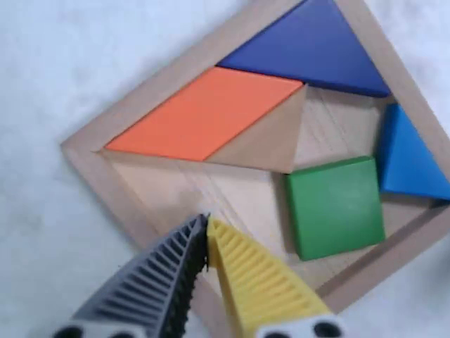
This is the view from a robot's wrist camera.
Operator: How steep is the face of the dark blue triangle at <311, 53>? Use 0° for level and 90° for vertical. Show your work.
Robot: Normal (right, down, forward): x=0.09, y=0.08, z=-0.99
Up: x=0.08, y=0.06, z=-0.99
Result: 1 deg
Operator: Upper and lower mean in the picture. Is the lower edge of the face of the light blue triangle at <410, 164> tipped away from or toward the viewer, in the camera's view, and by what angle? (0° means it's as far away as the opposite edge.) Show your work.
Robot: Normal (right, down, forward): x=0.12, y=0.03, z=-0.99
Result: Away from the viewer by 1 deg
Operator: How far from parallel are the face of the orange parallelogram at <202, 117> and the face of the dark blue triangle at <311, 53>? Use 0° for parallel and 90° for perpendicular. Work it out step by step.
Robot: Normal (right, down, forward): x=0.09, y=0.09, z=-0.99
Other normal: x=0.09, y=0.08, z=-0.99
Result: 1 deg
